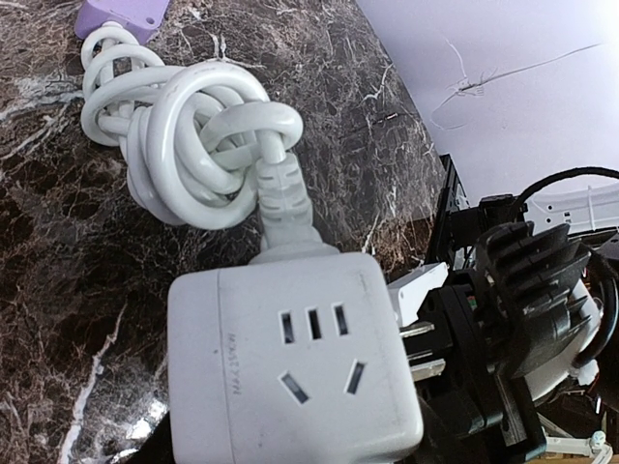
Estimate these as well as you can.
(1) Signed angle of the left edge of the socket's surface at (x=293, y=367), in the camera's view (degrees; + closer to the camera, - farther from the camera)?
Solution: 0
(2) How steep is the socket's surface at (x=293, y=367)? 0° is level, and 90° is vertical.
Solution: 49°.
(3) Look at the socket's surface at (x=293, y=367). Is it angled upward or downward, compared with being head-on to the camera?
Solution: Upward.
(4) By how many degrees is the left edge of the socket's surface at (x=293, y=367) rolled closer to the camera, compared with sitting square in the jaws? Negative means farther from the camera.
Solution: 3
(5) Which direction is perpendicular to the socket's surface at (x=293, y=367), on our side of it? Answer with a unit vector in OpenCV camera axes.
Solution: (0.04, -0.57, -0.82)
